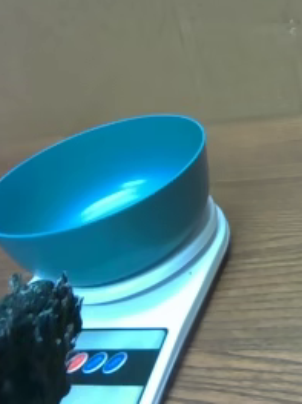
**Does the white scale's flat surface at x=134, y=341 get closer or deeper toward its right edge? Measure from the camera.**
closer

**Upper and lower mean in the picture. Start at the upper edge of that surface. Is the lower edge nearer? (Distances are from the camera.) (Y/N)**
Y

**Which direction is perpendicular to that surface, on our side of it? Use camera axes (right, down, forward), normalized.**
(-0.35, -0.77, -0.54)

